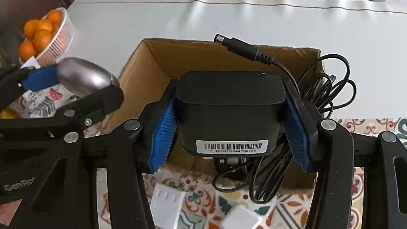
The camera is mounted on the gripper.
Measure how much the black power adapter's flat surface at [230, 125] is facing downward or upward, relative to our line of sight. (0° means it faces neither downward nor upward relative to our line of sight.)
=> down by 46°
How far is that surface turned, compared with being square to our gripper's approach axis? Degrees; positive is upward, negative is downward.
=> -6
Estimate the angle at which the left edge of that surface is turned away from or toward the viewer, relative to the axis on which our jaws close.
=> toward by 1°
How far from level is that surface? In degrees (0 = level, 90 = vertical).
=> 65°
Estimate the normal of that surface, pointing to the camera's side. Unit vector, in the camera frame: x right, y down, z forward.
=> (-0.08, 0.69, -0.72)
